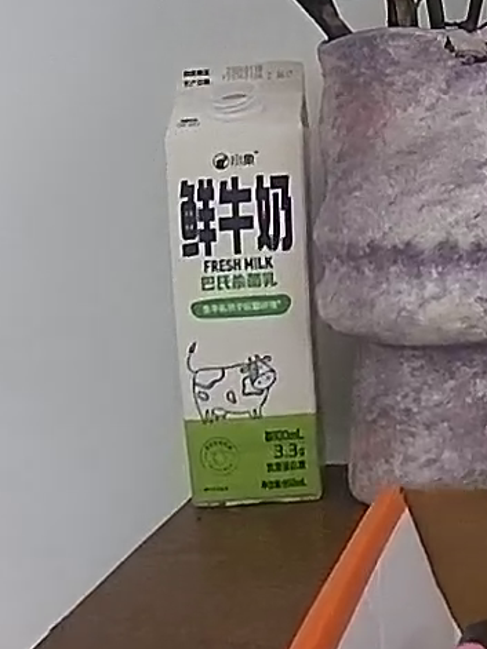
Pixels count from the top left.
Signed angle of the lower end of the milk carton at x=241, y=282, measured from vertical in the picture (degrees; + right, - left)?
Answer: 2
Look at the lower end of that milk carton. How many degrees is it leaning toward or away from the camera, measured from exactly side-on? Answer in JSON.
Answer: {"direction": "away", "degrees": 7}
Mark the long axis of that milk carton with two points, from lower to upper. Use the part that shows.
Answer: x=255, y=503 and x=238, y=62
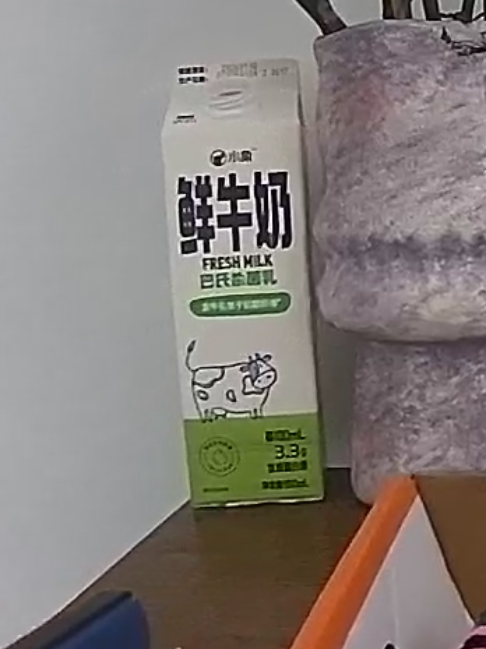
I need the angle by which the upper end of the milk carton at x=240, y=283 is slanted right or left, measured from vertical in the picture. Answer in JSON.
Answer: {"direction": "left", "degrees": 4}
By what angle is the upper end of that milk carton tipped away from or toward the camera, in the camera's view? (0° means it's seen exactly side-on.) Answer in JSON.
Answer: {"direction": "toward", "degrees": 5}
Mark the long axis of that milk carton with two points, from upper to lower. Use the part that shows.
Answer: x=227, y=62 and x=261, y=503
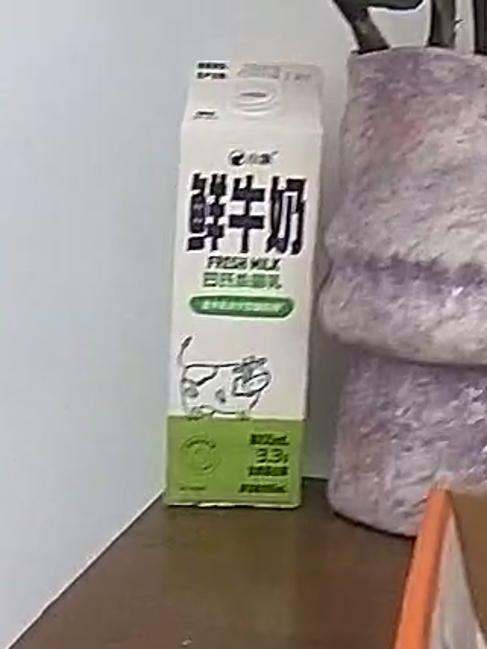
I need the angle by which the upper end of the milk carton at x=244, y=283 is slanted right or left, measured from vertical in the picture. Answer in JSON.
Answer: {"direction": "right", "degrees": 4}
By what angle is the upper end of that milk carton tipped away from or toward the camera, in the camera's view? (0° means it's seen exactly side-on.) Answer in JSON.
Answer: {"direction": "toward", "degrees": 6}
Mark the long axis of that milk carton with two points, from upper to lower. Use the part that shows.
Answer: x=262, y=62 and x=231, y=505
